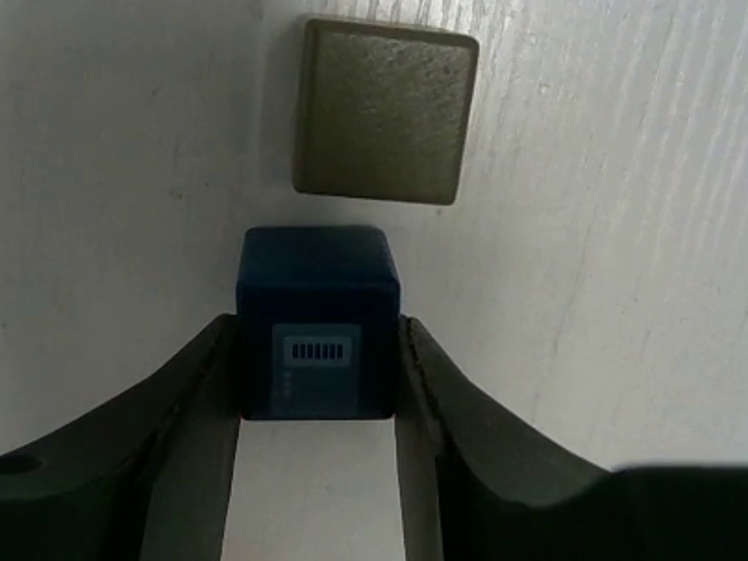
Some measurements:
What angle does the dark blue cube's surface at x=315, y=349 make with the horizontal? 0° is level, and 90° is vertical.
4 deg
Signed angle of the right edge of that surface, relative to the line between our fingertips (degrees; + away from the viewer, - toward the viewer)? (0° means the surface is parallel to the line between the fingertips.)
4
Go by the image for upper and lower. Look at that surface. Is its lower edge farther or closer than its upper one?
farther
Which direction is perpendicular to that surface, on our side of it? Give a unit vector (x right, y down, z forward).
(0.11, 0.32, -0.94)
